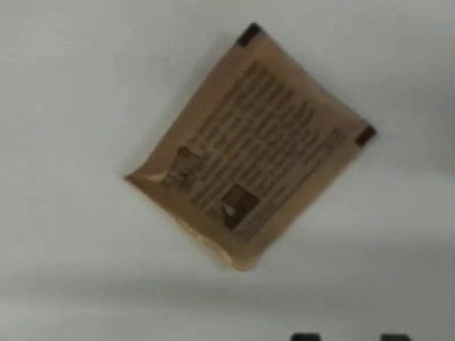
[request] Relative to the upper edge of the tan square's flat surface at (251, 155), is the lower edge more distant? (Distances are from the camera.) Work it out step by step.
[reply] Normal (right, down, forward): x=0.13, y=0.43, z=-0.89
Result: Yes
